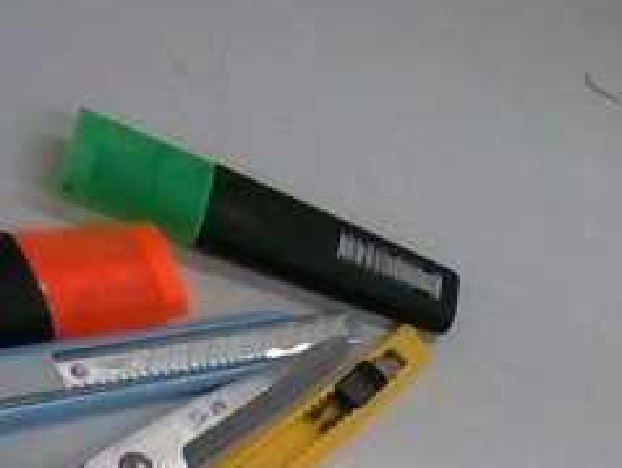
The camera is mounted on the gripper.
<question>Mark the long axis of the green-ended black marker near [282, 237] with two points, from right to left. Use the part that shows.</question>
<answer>[457, 307] and [68, 152]</answer>
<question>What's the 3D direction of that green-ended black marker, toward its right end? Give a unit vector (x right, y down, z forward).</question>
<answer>x=0.92, y=0.34, z=0.17</answer>
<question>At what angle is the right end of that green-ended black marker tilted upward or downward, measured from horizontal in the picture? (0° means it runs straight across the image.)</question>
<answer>Downward by 22°.</answer>
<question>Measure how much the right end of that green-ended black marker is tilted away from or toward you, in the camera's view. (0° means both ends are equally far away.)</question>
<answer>Away from me by 9°.</answer>
